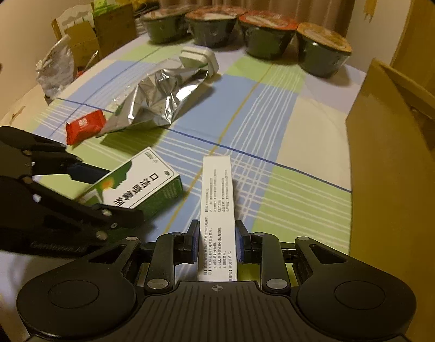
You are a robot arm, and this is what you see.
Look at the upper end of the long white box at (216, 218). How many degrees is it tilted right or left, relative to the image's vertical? 0°
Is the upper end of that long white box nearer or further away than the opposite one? further away
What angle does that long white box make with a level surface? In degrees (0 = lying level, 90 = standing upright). 4°
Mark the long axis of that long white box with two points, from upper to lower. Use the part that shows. (216, 156) and (216, 281)
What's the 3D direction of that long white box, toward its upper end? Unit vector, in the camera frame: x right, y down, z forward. x=0.00, y=-0.78, z=0.62
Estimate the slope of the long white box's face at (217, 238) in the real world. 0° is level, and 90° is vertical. 5°
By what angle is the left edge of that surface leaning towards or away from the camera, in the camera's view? 1° away
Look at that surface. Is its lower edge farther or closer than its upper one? closer
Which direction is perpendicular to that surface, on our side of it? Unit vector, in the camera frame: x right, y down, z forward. x=-0.02, y=-0.63, z=-0.77
